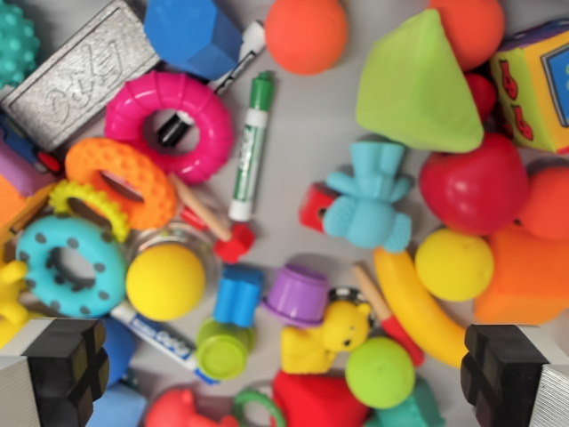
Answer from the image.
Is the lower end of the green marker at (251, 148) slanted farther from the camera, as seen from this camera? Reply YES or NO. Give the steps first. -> Ends: lower (239, 221); upper (265, 71)
Axis, upper to lower (right, down, forward): [-0.19, 0.94, 0.30]
Result: YES
